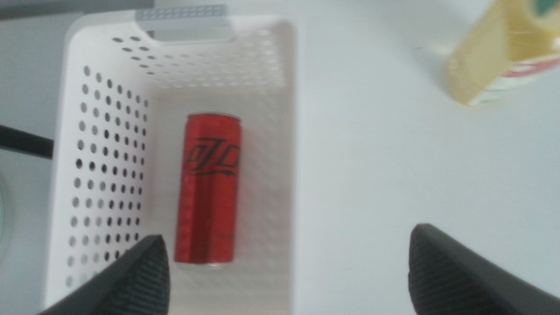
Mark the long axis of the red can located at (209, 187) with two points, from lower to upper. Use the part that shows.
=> (204, 263) and (213, 113)
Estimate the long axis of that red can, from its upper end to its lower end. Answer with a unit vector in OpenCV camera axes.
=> (-0.03, 0.99, -0.14)
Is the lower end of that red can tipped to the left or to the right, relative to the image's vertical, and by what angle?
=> 3 degrees left.
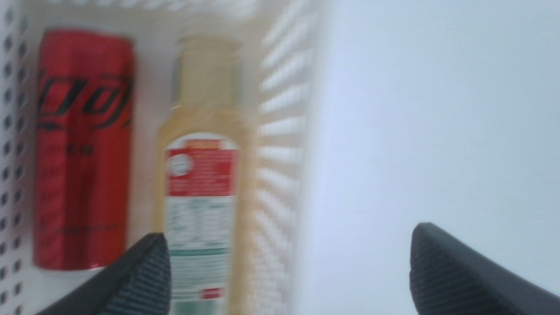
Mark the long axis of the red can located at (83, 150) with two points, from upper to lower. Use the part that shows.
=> (86, 30) and (80, 269)
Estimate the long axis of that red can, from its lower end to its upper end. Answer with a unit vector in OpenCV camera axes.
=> (0.05, -1.00, -0.04)
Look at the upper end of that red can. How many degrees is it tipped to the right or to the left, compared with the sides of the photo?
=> 1 degree right.
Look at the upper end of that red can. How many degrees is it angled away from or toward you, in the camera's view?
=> 3 degrees toward.
